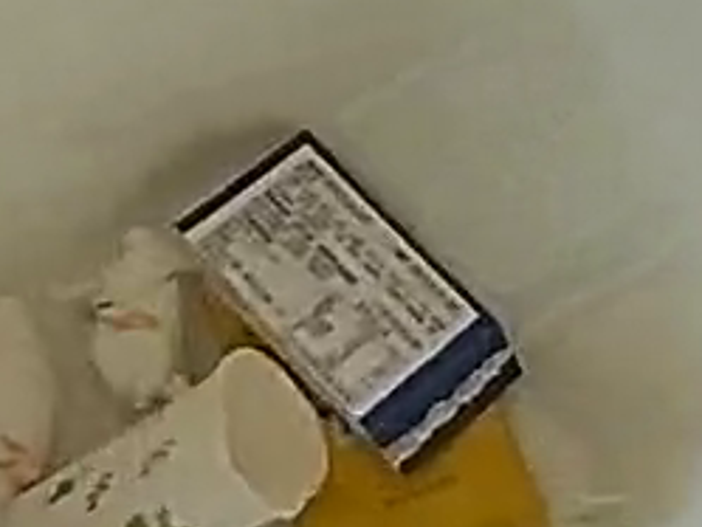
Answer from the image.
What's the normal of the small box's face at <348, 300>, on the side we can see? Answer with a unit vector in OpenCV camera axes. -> [0.17, -0.34, -0.93]
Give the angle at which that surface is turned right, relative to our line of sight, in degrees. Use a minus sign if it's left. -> 10
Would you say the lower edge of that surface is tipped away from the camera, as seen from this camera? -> no
